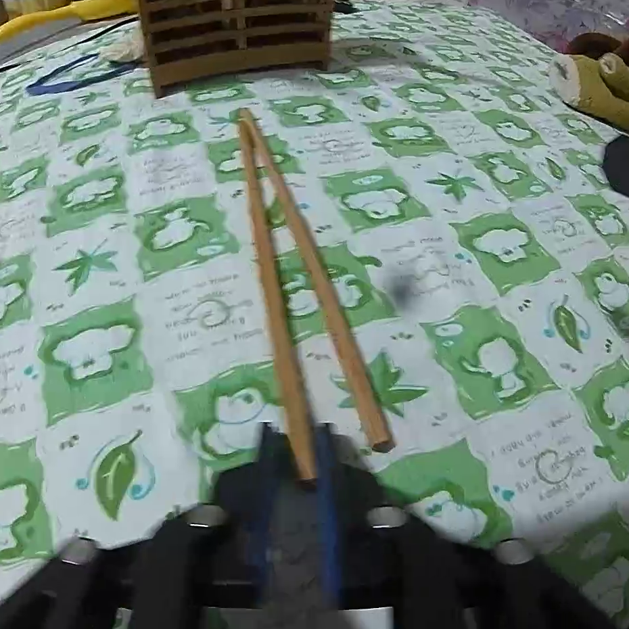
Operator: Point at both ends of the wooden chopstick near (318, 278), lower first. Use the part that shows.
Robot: (386, 451) and (245, 107)
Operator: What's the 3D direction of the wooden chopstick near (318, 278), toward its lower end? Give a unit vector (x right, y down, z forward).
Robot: [0.29, 0.78, -0.55]
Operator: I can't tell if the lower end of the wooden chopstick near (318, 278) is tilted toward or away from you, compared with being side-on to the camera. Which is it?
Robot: toward me
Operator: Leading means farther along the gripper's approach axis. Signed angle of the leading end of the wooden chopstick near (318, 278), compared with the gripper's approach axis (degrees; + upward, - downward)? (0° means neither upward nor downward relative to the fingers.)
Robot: 41
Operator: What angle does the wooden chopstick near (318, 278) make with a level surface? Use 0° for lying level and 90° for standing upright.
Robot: 1°
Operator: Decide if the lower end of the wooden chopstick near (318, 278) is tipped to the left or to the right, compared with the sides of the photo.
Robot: to the right
